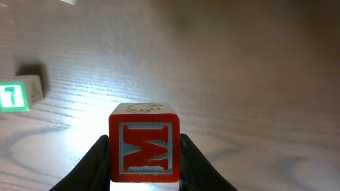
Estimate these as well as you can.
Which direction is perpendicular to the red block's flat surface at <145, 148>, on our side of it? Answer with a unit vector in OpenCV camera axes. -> x=0.12, y=0.09, z=-0.99
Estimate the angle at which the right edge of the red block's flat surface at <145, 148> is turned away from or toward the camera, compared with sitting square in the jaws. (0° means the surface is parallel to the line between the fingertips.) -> 1° toward
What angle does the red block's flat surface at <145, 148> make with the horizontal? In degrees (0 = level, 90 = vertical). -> 13°
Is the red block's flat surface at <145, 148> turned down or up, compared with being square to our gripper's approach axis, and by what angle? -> 24° up
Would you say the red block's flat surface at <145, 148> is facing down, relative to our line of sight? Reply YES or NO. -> YES
